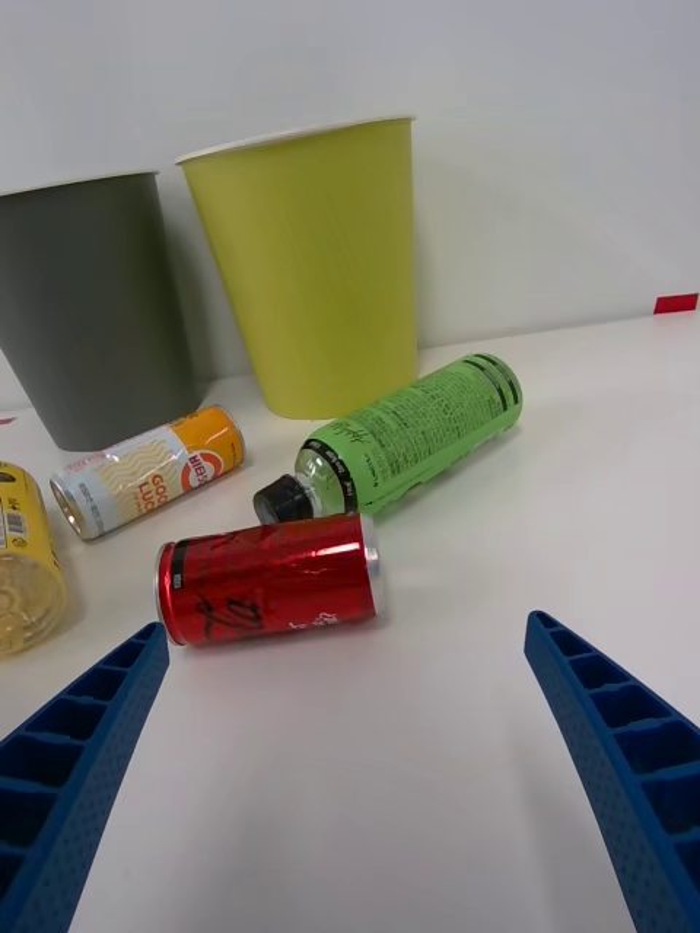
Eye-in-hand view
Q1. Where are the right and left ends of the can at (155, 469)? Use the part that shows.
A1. (238, 429) and (64, 513)

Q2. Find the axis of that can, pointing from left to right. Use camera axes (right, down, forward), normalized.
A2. [0.73, -0.43, 0.53]

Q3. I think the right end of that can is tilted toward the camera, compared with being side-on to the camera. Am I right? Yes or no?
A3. No

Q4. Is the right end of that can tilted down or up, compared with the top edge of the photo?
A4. Up

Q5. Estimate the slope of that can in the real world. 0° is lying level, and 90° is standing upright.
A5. 1°

